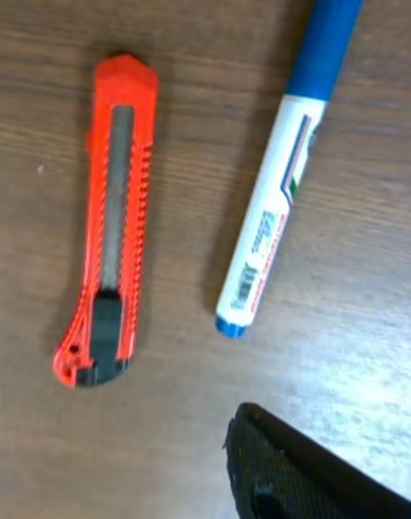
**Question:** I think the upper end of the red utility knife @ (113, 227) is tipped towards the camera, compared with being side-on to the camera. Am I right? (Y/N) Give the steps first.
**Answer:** Ends: upper (129, 55); lower (99, 391)
Axis, lower to upper (right, down, forward): (0.15, -0.94, -0.31)
Result: Y

